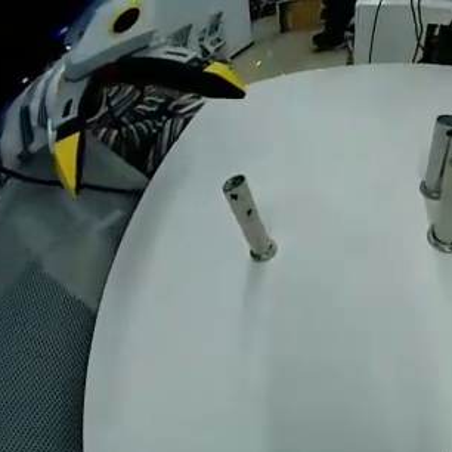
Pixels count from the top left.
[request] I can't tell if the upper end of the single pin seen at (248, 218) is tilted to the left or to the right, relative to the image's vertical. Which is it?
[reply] To the left
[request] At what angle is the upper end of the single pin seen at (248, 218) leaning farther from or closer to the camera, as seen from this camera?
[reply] Closer to the camera by 41 deg
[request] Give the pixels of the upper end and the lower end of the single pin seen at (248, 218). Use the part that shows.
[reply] (230, 177) and (267, 260)
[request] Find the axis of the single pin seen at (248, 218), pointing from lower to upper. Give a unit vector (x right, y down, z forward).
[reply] [-0.40, -0.67, -0.63]
